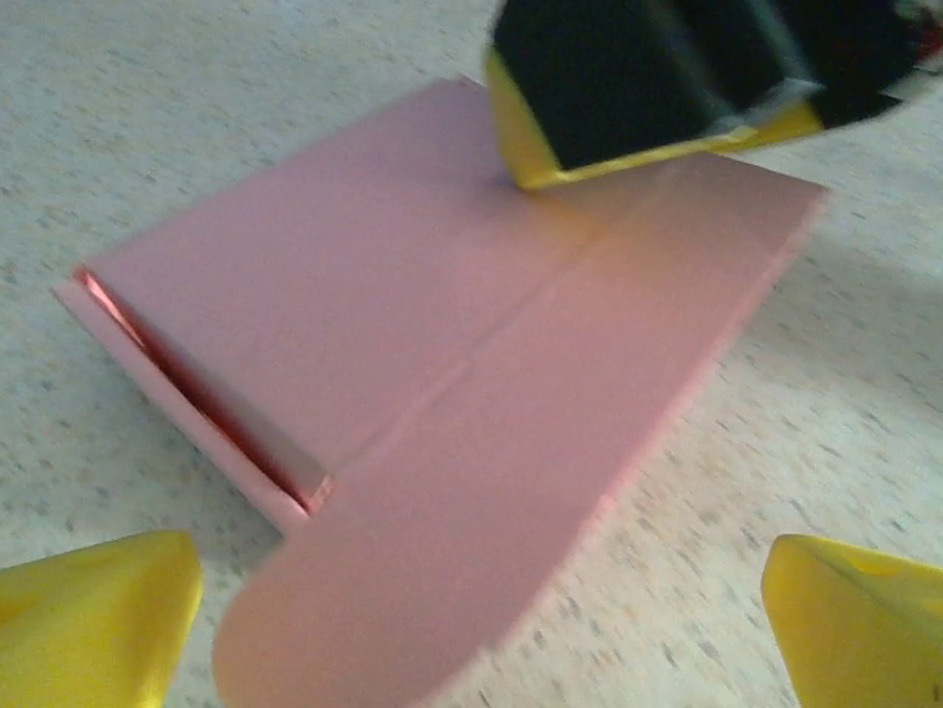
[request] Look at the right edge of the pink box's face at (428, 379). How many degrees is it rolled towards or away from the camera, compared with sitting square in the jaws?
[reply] 0 degrees.
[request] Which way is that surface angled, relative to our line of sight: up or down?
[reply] Up.
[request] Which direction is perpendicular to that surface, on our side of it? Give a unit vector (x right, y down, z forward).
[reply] x=-0.02, y=-0.60, z=-0.80
